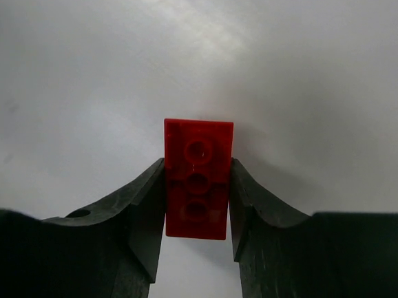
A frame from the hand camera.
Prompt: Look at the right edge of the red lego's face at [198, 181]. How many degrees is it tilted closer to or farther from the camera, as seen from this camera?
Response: closer to the camera by 6 deg

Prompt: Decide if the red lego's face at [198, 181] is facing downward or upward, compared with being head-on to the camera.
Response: downward

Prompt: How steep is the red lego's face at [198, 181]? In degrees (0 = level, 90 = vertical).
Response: 5 deg

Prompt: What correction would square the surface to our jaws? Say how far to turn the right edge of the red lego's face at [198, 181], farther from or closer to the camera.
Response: turn it farther from the camera by 3 deg

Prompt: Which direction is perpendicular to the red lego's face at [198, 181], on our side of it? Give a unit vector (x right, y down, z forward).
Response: [-0.09, 0.32, -0.94]

